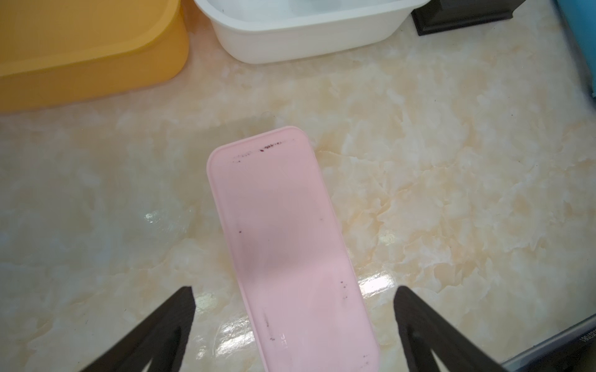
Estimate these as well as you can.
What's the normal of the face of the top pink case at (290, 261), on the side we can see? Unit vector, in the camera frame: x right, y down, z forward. [0.14, -0.11, -0.98]
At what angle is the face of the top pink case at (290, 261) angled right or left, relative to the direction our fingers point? right by 9 deg
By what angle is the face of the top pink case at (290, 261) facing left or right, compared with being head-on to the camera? right by 6 deg
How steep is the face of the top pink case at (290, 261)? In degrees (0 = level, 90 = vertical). 1 deg
